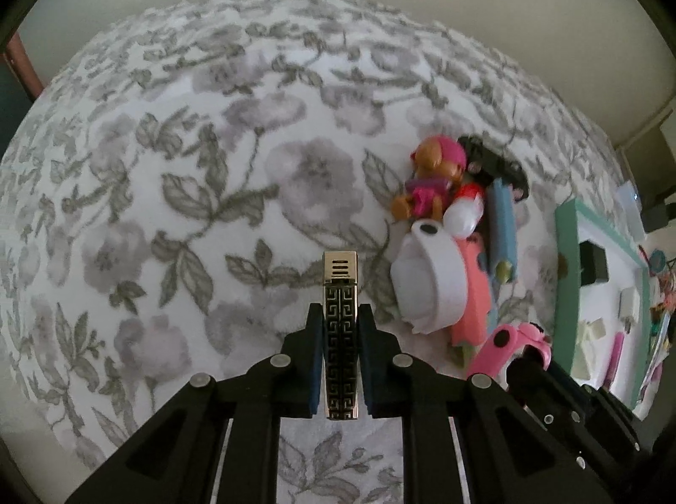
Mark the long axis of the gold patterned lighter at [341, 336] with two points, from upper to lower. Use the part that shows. [338, 251] and [343, 419]
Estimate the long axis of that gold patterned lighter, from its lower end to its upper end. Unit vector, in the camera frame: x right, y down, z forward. x=-0.03, y=-0.97, z=0.24
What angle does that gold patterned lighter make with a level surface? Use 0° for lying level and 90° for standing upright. 1 deg.
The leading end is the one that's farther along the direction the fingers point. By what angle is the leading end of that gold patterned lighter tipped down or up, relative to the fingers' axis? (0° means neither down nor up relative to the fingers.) 60 deg up.
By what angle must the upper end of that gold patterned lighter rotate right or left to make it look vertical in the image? Turn it 2 deg right.
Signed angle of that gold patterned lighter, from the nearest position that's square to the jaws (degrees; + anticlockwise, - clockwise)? 2
